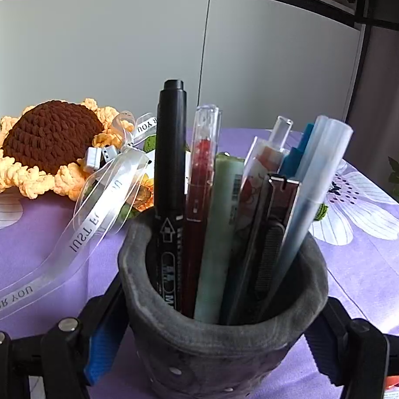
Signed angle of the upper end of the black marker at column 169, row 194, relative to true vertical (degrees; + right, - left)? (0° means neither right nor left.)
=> 0
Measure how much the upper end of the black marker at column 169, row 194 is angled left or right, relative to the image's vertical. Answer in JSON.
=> {"direction": "right", "degrees": 1}
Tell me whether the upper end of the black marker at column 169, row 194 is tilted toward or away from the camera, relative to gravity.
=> away
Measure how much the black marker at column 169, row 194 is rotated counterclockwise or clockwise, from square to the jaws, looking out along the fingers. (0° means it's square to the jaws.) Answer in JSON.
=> {"direction": "clockwise", "degrees": 2}
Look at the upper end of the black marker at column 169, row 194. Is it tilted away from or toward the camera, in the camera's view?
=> toward
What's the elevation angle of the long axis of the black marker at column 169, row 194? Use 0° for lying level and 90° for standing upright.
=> 66°
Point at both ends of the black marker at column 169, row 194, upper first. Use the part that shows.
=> column 174, row 79 and column 170, row 309
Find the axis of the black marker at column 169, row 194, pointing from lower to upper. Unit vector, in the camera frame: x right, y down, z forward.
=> x=0.04, y=-0.98, z=-0.17
